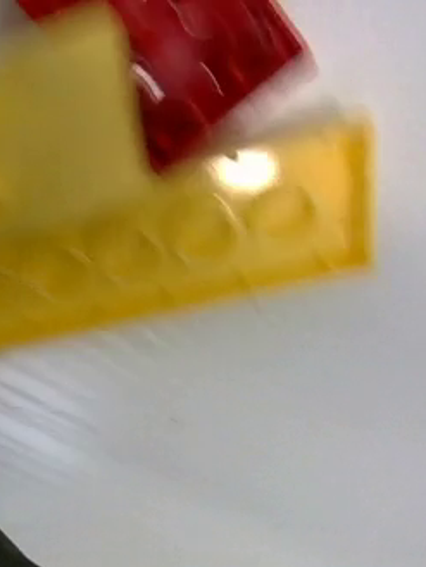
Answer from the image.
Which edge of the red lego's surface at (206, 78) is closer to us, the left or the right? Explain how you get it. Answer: Normal (right, down, forward): [0.32, 0.38, -0.87]
Result: The left edge
